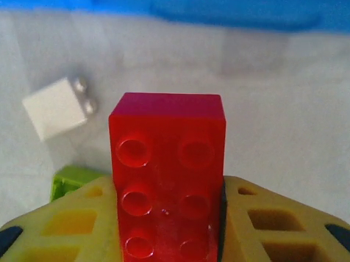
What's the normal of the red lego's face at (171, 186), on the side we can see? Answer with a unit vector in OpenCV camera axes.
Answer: [-0.04, 0.37, -0.93]
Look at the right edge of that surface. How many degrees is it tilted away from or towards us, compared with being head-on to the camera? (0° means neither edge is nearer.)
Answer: 3° towards us
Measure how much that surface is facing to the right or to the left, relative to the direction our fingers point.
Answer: 3° to the left
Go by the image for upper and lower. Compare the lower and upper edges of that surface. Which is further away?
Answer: the lower edge
